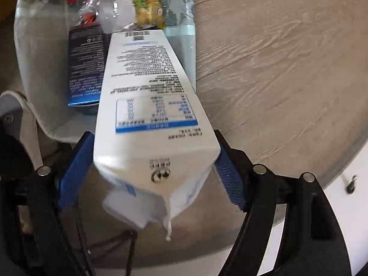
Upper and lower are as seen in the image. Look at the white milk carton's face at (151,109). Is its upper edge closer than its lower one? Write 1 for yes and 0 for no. 0
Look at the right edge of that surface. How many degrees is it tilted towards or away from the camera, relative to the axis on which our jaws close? 1 degree towards
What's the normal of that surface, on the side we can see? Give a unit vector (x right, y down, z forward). x=0.10, y=-0.61, z=-0.79
